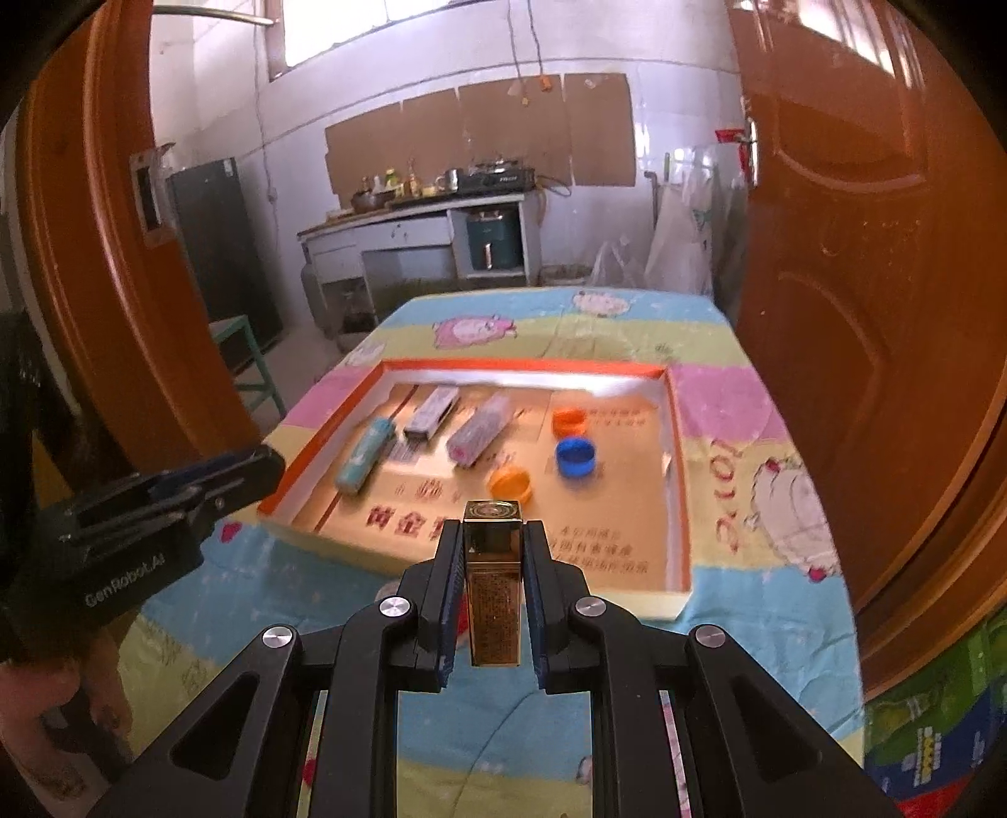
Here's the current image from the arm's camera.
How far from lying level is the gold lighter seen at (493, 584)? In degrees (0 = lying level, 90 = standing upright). 36°
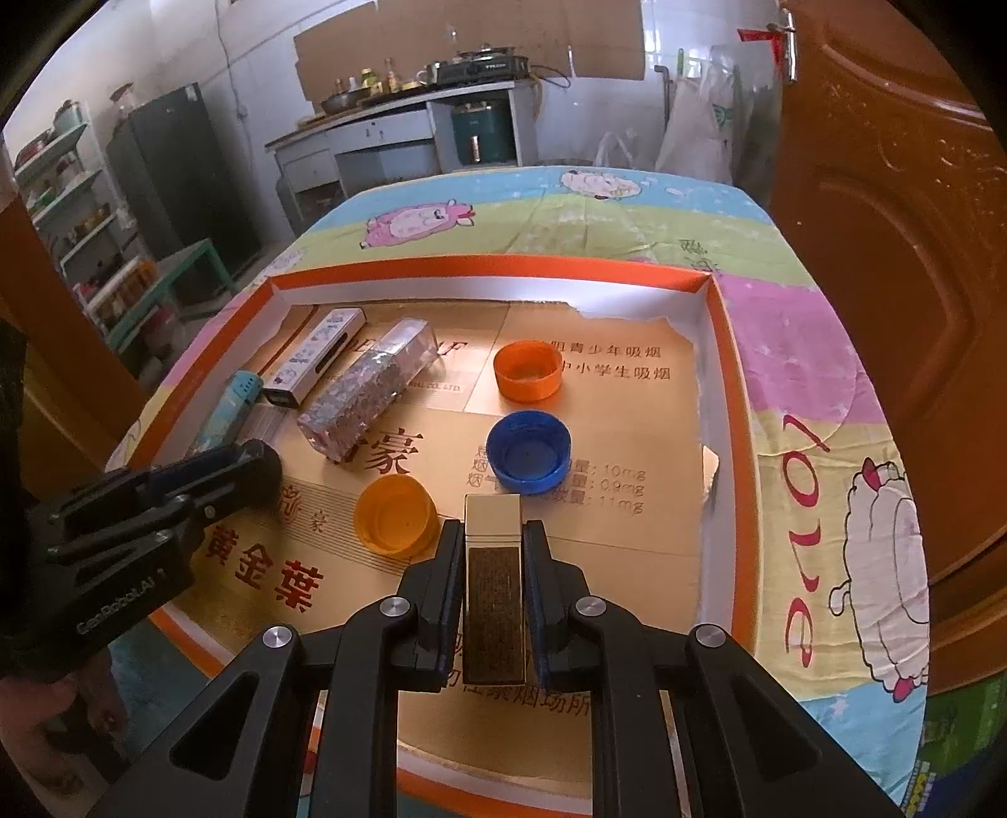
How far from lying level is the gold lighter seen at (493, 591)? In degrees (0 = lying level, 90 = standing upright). 3°
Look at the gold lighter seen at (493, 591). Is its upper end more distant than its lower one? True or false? True
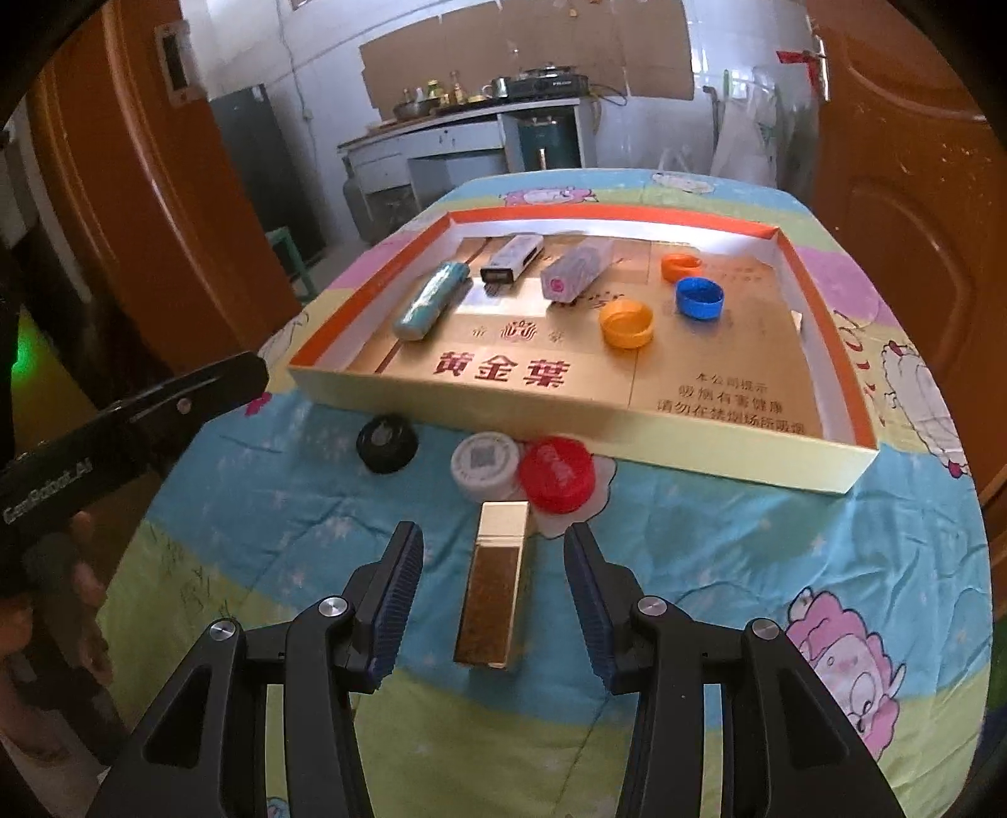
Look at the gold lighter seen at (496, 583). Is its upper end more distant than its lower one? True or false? True
